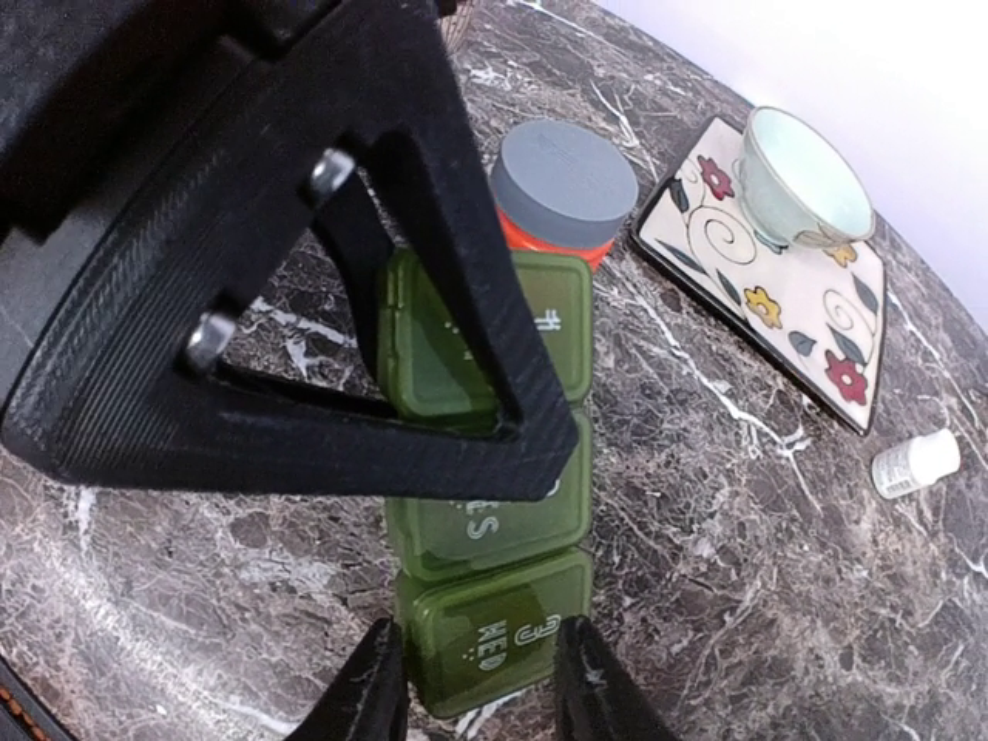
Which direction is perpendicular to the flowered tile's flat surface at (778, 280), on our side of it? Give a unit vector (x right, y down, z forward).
[0.26, -0.40, -0.88]

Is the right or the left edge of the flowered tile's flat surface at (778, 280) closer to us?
the left edge

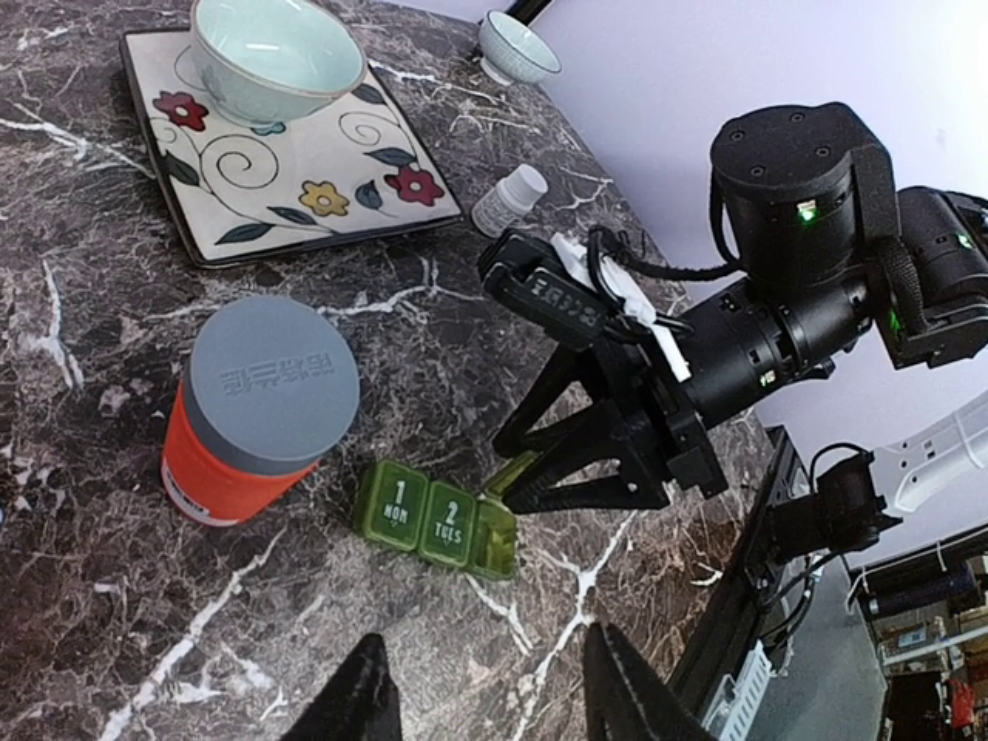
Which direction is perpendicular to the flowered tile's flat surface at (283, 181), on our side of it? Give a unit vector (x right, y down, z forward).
[0.61, -0.45, -0.66]

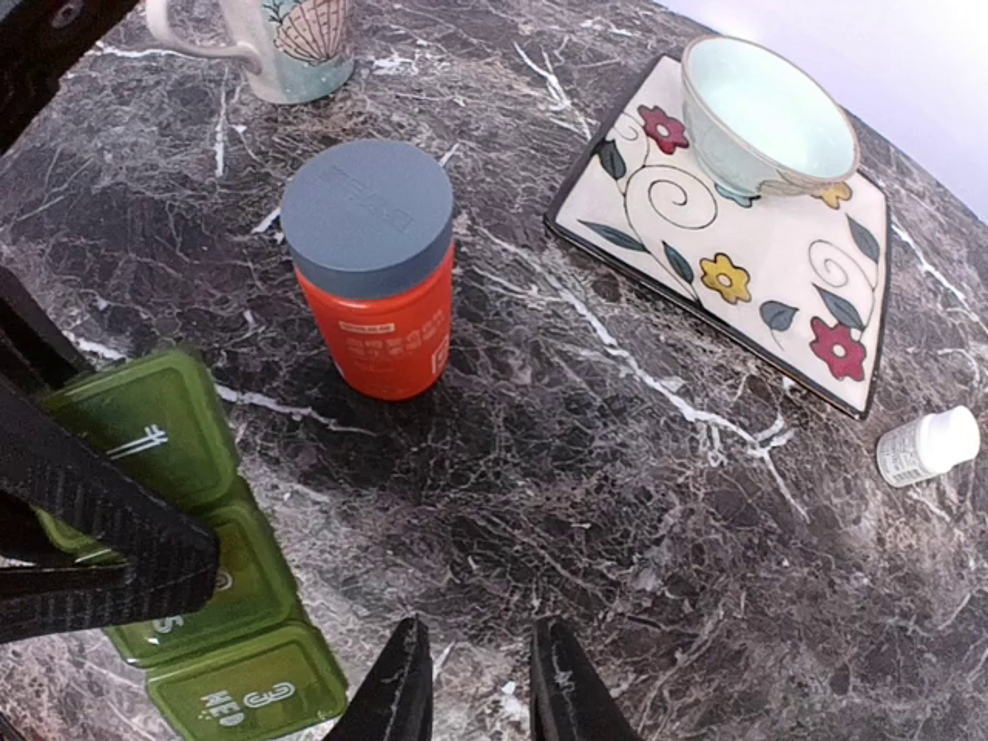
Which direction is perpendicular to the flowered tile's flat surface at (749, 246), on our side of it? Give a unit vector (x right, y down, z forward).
[0.12, -0.37, -0.92]

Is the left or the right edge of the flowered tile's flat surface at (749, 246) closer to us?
the left edge

